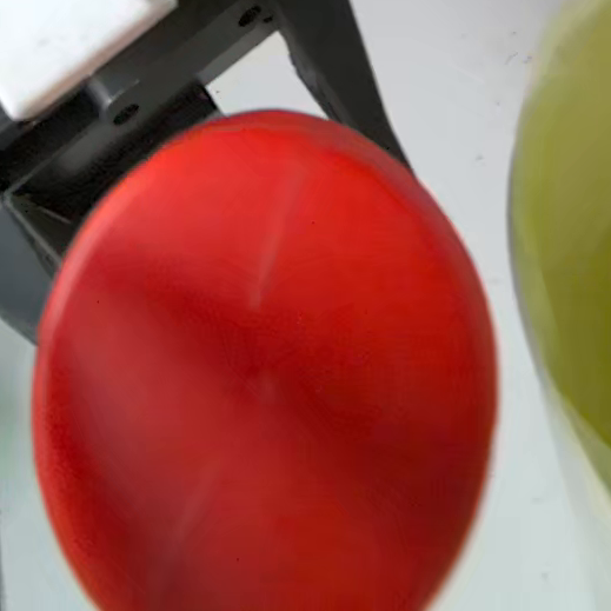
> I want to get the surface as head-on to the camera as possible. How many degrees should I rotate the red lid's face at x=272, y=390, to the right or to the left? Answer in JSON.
{"turn": "left", "degrees": 2}
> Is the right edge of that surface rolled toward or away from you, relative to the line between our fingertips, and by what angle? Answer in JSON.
{"direction": "away", "degrees": 4}
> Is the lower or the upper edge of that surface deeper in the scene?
lower
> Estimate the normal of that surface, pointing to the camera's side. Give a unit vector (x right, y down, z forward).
[0.07, 0.19, -0.98]
